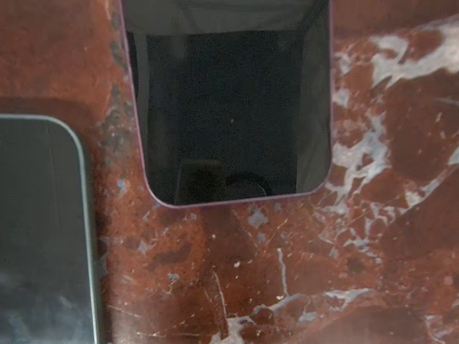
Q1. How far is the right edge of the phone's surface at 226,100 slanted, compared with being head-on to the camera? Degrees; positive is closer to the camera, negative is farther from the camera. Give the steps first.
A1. Normal (right, down, forward): x=0.09, y=-0.07, z=-0.99
Result: -5

